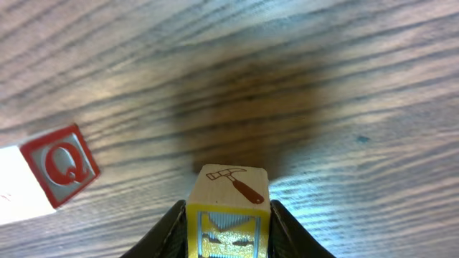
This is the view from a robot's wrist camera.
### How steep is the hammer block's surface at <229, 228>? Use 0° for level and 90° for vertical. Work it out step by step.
Normal (right, down, forward): [-0.08, 0.19, -0.98]
Up: [-0.11, 0.30, -0.95]
Result: 7 degrees.

